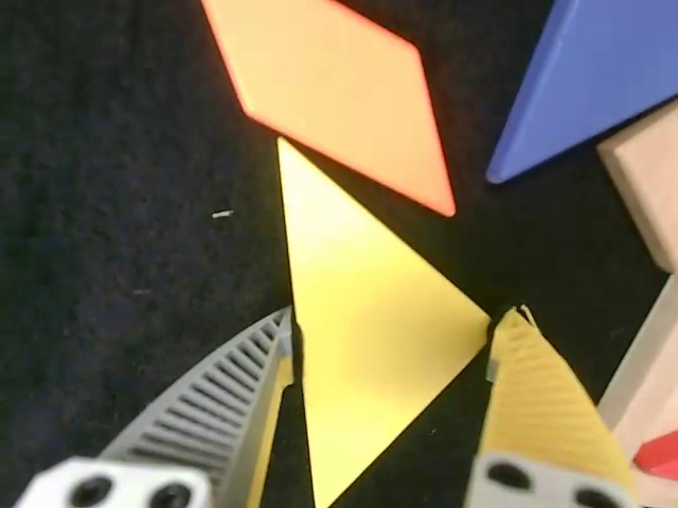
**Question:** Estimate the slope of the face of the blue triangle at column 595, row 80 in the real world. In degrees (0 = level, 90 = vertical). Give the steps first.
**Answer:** Normal (right, down, forward): [0.03, 0.36, -0.93]
Up: [0.04, 0.35, -0.94]
Result: 1°.

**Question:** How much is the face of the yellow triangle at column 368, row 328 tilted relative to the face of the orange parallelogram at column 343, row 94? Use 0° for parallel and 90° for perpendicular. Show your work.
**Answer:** Normal (right, down, forward): [0.02, 0.33, -0.94]
Other normal: [0.04, 0.37, -0.93]
Result: 3°.

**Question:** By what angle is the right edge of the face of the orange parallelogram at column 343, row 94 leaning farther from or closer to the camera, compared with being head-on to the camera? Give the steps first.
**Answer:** Normal (right, down, forward): [0.04, 0.37, -0.93]
Result: Farther from the camera by 3°.

